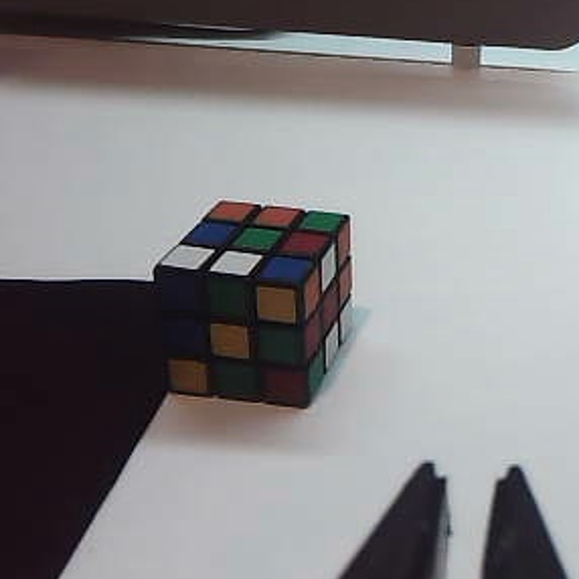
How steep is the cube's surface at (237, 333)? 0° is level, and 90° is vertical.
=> 90°.
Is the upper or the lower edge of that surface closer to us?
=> Upper.
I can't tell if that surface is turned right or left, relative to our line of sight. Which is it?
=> Left.
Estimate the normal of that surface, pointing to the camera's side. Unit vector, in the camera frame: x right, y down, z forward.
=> [-0.36, 0.52, -0.77]
